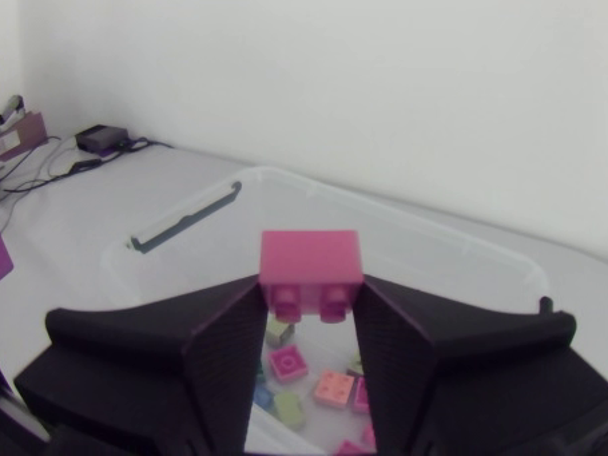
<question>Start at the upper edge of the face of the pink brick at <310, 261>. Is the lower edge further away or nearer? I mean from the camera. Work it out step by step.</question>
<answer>Normal (right, down, forward): (-0.03, -0.50, -0.86)
Result: Nearer</answer>
